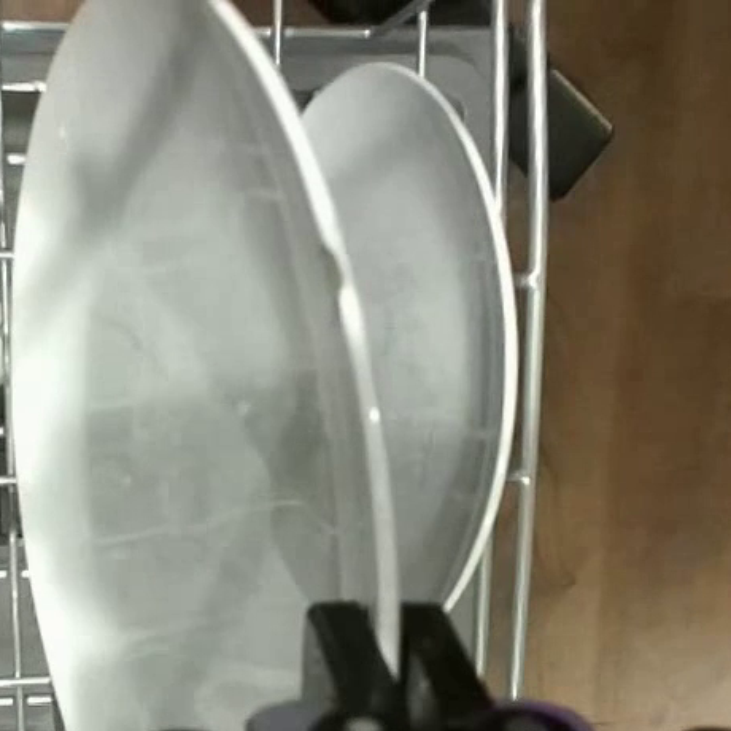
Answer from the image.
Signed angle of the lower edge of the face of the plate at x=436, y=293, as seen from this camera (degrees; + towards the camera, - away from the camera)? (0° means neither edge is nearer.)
-3
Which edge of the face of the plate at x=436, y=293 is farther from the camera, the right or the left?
the left edge
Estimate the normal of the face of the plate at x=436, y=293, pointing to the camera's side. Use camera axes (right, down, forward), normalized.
(-0.89, 0.05, -0.46)
